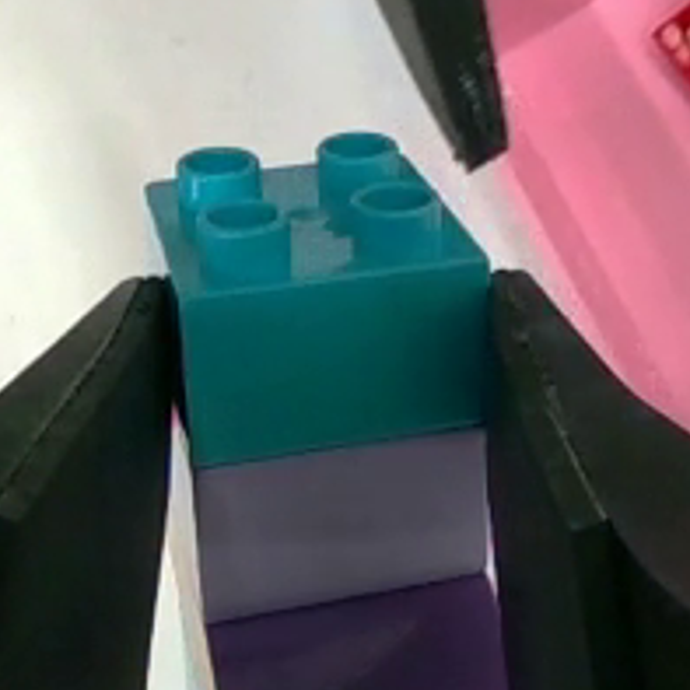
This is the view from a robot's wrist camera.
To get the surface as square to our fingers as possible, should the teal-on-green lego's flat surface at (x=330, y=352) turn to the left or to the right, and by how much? turn it left by 15°
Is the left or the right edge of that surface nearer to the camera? left
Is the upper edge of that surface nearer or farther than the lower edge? nearer
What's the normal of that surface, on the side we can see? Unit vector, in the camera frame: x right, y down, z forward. [0.21, 0.49, -0.85]
